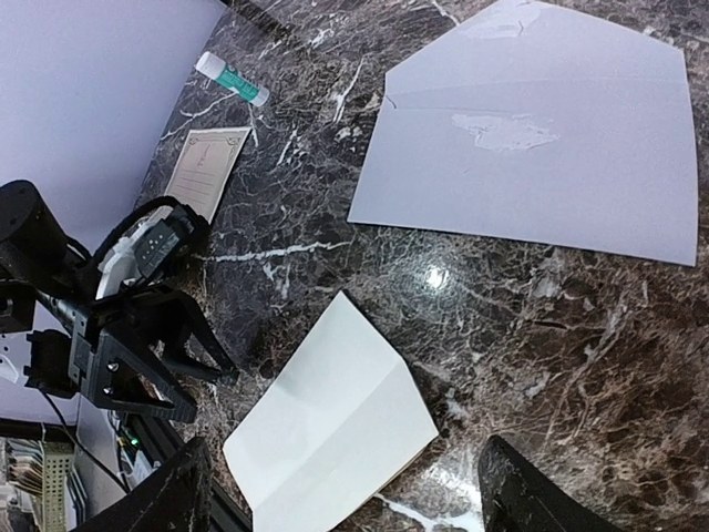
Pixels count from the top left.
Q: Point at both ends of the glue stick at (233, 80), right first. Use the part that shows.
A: (265, 102) and (200, 58)
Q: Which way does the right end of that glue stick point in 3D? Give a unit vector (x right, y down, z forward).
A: [0.59, 0.27, 0.77]
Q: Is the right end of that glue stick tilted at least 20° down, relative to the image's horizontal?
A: Yes.
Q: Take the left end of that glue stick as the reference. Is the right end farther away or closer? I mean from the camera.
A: Farther away.
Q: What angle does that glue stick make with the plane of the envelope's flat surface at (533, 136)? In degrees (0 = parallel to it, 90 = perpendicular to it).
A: 89°.
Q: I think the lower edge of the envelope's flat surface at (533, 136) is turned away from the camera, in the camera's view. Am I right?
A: No.
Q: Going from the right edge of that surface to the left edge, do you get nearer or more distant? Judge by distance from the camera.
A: More distant.
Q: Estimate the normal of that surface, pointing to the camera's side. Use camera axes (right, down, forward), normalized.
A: [-0.59, -0.25, -0.77]
